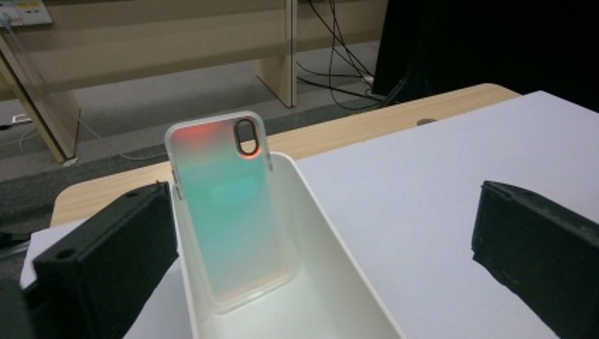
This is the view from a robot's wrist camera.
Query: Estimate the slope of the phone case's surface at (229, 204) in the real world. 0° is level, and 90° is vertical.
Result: 69°
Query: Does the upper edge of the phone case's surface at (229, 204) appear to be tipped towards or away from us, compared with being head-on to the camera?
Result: towards us
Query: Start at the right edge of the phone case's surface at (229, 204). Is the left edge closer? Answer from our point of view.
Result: yes
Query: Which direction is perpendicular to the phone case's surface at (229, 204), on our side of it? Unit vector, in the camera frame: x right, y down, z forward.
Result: x=0.43, y=0.25, z=-0.87
